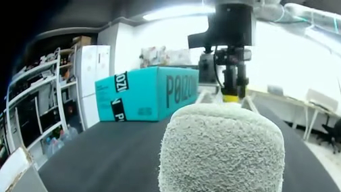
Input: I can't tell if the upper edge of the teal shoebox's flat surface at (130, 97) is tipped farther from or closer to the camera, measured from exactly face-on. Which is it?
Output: Closer.
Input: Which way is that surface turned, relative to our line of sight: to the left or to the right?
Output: Left.
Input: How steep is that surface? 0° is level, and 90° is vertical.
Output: 89°.
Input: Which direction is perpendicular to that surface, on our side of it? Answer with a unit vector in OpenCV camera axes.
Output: (-0.42, 0.15, -0.89)
